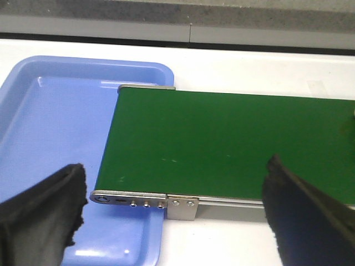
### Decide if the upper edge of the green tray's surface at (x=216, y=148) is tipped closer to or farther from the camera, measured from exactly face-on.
farther

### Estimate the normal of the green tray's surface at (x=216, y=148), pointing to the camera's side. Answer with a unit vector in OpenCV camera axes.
x=0.02, y=-0.57, z=-0.82

